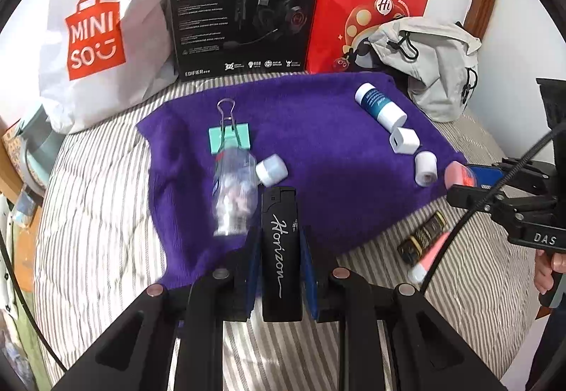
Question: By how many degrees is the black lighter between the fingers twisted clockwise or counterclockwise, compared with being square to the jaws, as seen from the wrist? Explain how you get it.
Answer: Ends: upper [280, 186]; lower [282, 321]
Axis, lower to upper (right, down, forward): x=-0.02, y=-0.93, z=0.37
Fingers: x=-0.03, y=-0.35, z=0.94
Result: 1 degree counterclockwise

